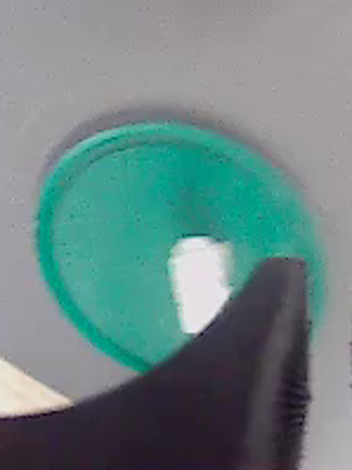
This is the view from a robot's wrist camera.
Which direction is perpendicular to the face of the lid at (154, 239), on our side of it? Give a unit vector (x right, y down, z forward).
(-0.19, 0.17, -0.97)

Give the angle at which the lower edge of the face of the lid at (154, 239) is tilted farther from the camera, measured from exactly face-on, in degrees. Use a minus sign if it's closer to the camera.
11

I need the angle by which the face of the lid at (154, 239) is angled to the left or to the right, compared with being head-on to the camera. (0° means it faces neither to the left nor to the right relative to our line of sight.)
13 degrees left

